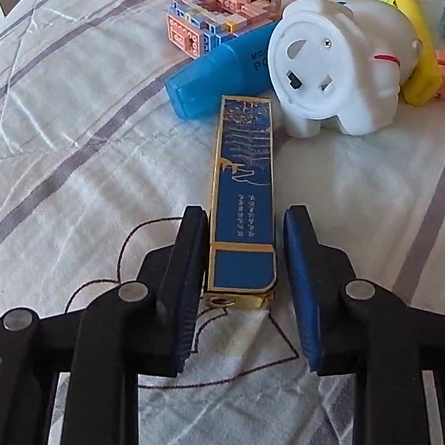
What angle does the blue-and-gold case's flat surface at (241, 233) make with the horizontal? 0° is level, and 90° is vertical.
4 degrees
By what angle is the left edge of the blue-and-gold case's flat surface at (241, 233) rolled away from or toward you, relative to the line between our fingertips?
1 degree toward
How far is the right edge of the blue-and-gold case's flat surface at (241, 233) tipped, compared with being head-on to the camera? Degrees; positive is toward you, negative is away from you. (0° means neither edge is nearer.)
-2
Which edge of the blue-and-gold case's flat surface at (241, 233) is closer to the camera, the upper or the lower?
lower
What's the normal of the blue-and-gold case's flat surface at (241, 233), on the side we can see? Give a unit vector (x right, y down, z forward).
[0.00, -0.52, -0.86]
